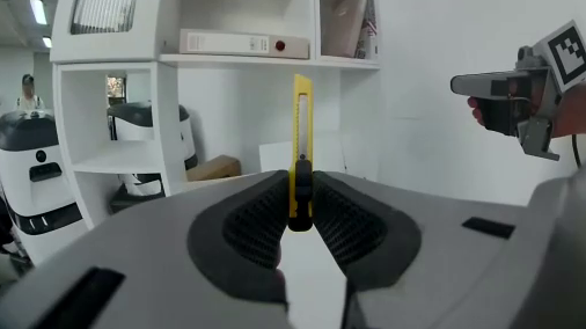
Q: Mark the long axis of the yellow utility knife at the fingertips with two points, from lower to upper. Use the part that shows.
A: (300, 231) and (303, 74)
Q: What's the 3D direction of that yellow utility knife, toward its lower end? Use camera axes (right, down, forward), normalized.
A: [-0.04, 1.00, 0.03]
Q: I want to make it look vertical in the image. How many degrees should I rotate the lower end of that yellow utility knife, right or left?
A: turn it right by 1°
